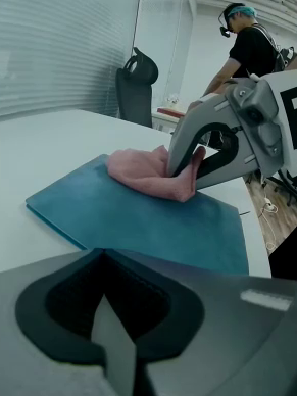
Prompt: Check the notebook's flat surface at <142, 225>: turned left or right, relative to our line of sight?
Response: Right

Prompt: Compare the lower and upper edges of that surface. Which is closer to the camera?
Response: Lower

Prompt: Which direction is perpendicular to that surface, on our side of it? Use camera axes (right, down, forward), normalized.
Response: (0.31, -0.73, -0.61)

